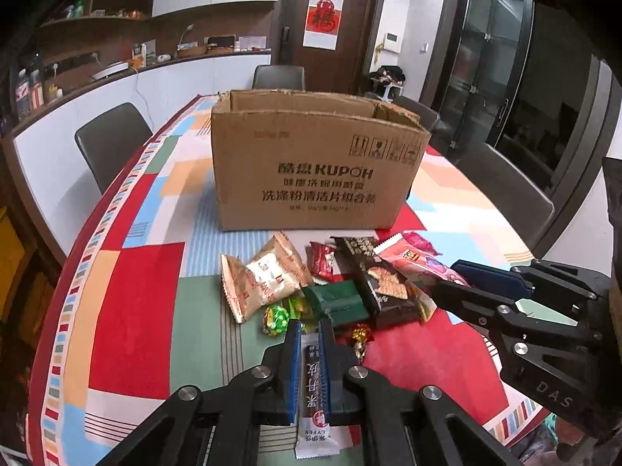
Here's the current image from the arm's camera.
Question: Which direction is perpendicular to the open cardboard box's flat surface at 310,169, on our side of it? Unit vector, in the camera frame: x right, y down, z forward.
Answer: (0.15, 0.68, -0.72)

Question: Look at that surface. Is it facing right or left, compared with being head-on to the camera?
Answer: right

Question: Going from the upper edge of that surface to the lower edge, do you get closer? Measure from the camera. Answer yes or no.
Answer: no

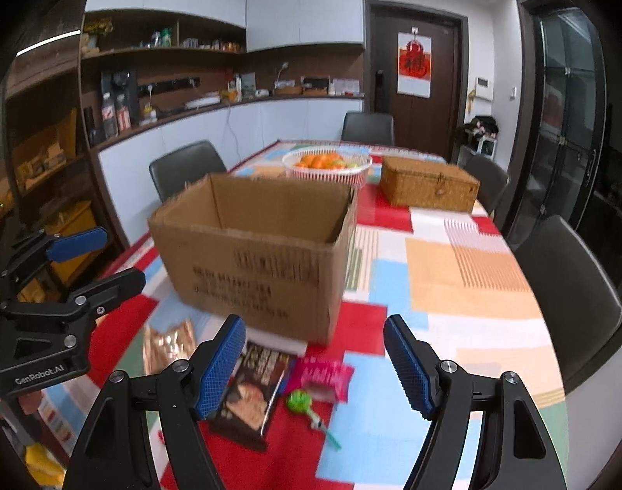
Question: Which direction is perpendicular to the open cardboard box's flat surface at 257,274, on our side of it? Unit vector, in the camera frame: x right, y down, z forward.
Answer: (-0.29, 0.57, -0.77)

